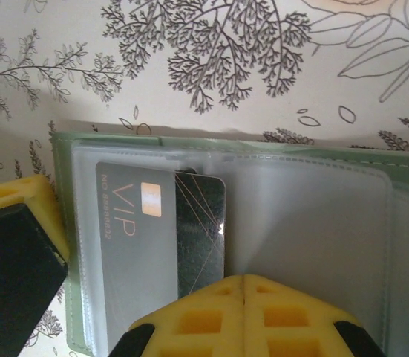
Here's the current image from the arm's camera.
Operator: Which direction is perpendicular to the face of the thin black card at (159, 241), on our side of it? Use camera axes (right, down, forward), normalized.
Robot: [-0.54, 0.16, -0.83]
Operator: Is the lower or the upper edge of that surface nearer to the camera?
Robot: The upper edge.
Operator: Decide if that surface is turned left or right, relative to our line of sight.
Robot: Left.
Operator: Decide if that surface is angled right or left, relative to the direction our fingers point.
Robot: Left.
